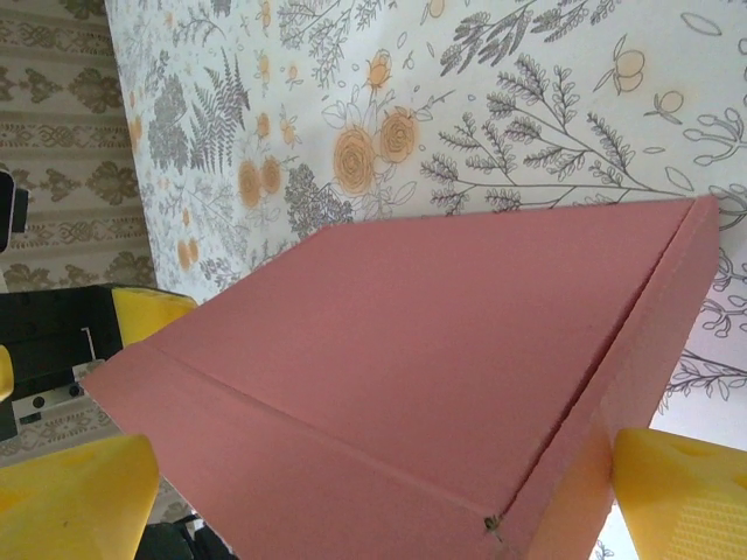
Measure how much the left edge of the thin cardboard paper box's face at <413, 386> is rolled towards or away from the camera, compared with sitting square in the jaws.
18° away.
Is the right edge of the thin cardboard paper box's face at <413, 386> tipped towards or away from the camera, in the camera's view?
Towards.
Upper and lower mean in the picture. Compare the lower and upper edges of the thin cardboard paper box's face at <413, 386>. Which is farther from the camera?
Upper.
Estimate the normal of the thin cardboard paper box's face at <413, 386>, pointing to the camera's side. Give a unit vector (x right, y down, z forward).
x=-0.32, y=-0.88, z=-0.36
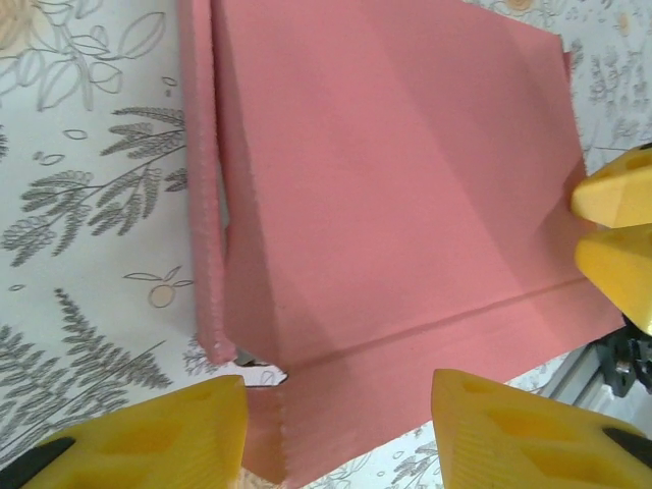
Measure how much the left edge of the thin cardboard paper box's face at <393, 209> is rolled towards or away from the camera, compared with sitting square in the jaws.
32° towards.
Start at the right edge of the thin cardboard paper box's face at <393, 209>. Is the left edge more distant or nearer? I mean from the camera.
Nearer.
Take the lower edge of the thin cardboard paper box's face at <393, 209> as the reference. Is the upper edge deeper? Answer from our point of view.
Yes.
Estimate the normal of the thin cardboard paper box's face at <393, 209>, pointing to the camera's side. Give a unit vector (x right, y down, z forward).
x=0.50, y=-0.17, z=-0.85
